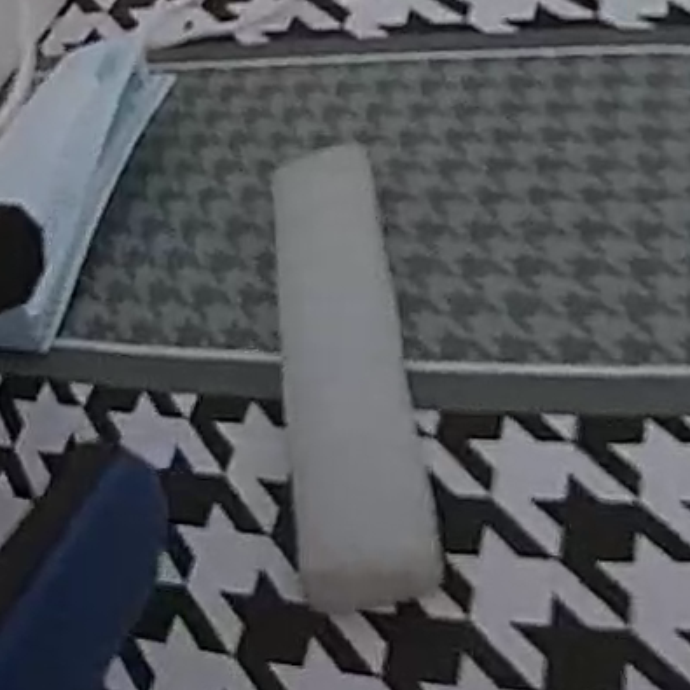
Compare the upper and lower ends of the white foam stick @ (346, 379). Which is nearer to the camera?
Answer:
Lower
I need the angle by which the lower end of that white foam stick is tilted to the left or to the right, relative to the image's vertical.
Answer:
7 degrees right
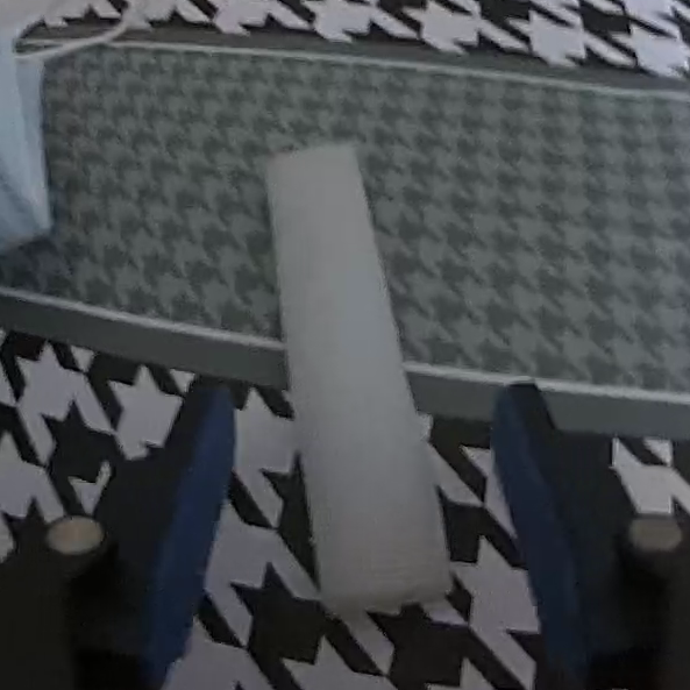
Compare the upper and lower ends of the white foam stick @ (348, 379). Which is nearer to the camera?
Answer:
Lower
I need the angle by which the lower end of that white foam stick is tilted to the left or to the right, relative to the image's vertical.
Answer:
10 degrees right
